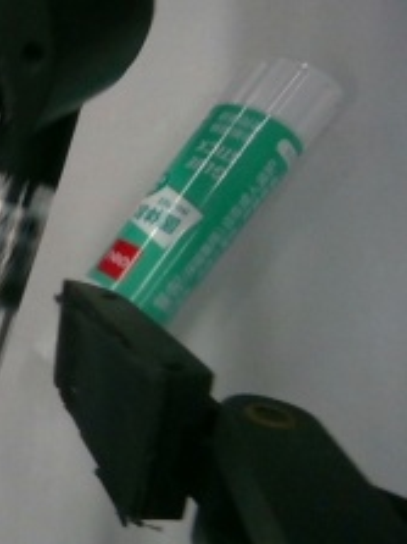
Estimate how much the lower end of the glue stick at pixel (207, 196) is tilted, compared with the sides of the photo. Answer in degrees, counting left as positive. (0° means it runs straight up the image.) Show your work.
Ends: lower (126, 303); upper (308, 65)
Result: 37
